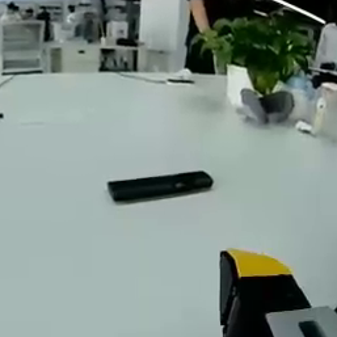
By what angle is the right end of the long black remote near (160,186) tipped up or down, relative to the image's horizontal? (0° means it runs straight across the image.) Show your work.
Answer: Ends: right (212,179); left (108,192)
Result: up by 8°
